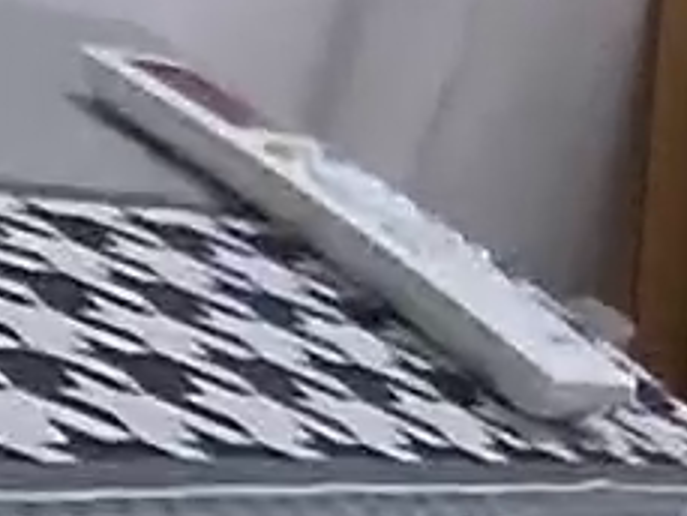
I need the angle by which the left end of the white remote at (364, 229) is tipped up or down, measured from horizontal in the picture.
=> 34 degrees up
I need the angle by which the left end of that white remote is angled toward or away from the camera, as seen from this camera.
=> 30 degrees away
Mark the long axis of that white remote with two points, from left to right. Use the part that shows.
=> (87, 56) and (627, 421)
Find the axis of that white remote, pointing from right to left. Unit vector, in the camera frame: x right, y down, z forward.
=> (-0.74, -0.46, 0.49)
